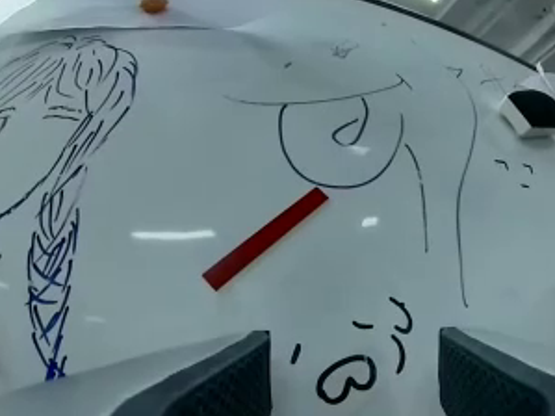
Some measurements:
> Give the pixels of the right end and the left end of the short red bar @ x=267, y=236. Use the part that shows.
x=324, y=191 and x=208, y=283
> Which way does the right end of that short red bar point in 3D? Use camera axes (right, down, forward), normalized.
x=0.74, y=-0.55, z=0.40
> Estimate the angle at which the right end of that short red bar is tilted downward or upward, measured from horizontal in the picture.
38 degrees up
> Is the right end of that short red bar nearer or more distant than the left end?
more distant
